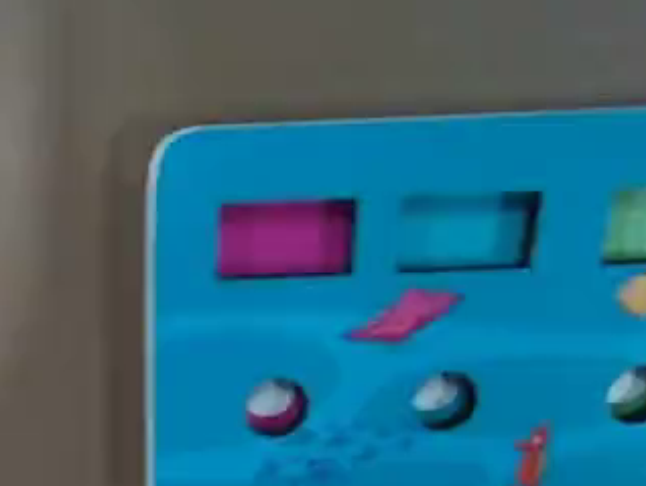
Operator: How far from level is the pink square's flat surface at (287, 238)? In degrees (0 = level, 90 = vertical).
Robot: 1 deg
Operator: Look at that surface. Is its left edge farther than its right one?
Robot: nope
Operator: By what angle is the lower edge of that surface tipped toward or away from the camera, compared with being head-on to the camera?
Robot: 9 deg away from the camera
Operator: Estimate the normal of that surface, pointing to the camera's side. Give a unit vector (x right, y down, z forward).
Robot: x=0.32, y=0.16, z=-0.93
